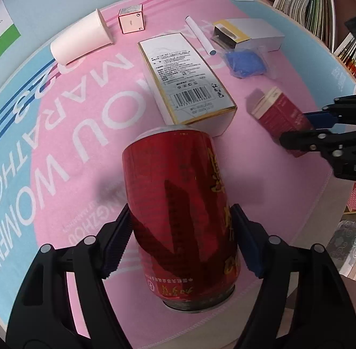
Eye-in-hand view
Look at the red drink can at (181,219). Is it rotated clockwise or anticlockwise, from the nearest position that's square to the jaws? anticlockwise
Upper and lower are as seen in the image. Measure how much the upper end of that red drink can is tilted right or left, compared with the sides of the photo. left by 14 degrees
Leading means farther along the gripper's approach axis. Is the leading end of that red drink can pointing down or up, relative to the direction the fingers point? up
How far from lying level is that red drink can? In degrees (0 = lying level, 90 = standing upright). 0 degrees
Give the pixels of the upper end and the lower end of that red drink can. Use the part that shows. (160,126) and (205,309)
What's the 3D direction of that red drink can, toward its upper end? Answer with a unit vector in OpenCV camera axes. (-0.23, -0.96, 0.18)
